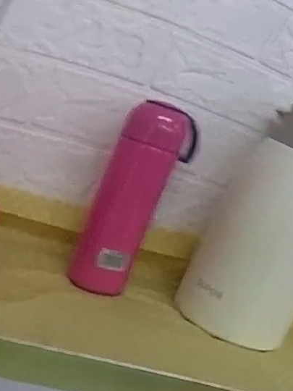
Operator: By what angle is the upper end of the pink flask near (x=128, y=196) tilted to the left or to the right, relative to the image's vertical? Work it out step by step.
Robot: Ends: upper (x=173, y=105); lower (x=89, y=291)
Result: 24 degrees to the right.
